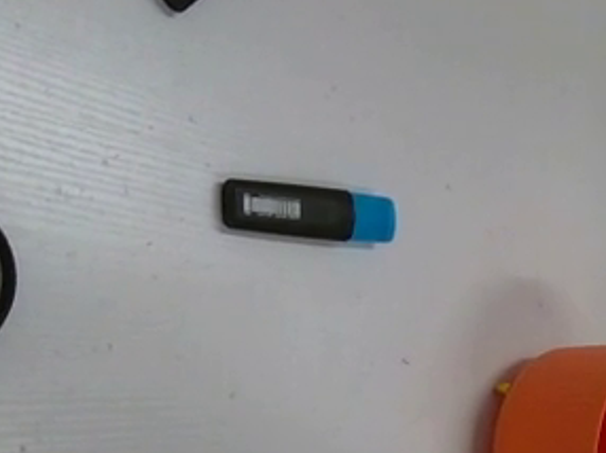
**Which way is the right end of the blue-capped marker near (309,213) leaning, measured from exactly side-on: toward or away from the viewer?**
away

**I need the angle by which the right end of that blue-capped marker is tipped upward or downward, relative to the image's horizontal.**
down by 6°

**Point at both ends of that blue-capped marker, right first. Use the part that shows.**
(396,222) and (220,203)

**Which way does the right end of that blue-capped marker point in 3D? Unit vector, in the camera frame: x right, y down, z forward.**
[0.82, 0.06, 0.57]

